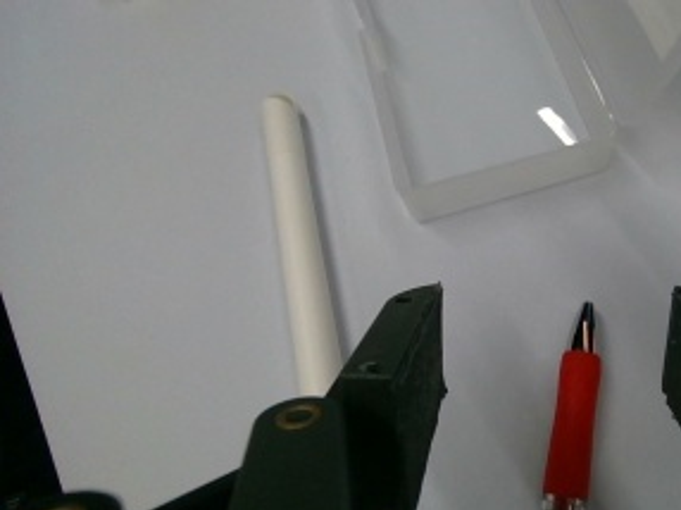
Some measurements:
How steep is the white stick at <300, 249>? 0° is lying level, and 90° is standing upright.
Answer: 3 deg
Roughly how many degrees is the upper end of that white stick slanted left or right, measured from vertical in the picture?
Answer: left by 9 deg
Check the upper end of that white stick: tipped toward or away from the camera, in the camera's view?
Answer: away from the camera
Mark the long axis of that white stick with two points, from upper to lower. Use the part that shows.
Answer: <275, 96> and <325, 393>
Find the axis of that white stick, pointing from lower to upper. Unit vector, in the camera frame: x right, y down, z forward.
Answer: (-0.16, -0.88, 0.45)
